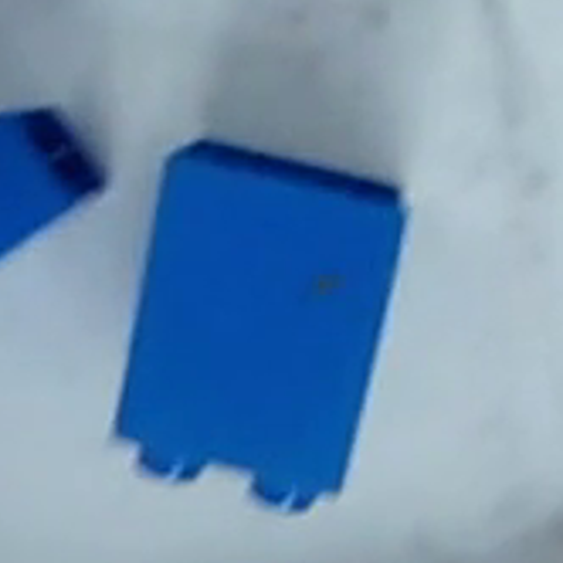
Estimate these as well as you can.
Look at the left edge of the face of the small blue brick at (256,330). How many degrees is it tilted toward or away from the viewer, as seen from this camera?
away from the viewer by 2 degrees

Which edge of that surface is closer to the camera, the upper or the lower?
the upper edge

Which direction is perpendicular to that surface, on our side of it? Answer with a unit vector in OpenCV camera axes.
x=-0.02, y=0.15, z=-0.99

